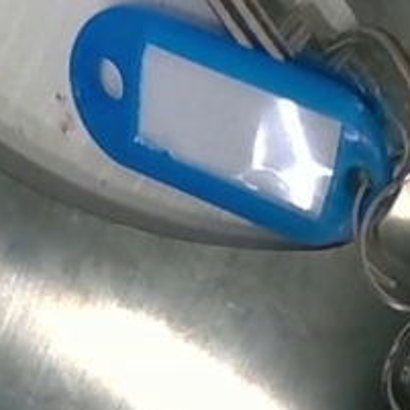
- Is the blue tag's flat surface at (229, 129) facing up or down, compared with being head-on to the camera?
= down
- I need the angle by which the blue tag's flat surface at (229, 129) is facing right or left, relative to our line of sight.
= 25° left
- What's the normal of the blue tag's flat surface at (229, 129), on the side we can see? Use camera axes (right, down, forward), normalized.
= x=-0.44, y=0.23, z=-0.87
